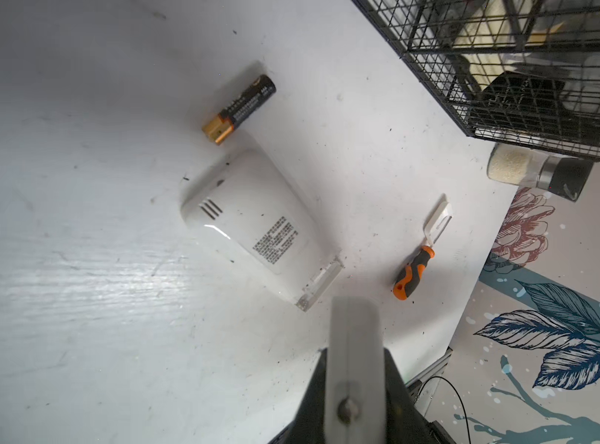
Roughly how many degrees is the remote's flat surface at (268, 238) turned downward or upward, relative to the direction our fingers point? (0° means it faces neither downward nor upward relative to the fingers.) 2 deg down
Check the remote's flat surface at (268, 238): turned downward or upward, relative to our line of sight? down
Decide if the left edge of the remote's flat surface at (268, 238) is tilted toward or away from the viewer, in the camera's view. toward
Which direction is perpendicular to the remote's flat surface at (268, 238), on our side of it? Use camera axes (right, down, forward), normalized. [0.52, 0.37, -0.77]
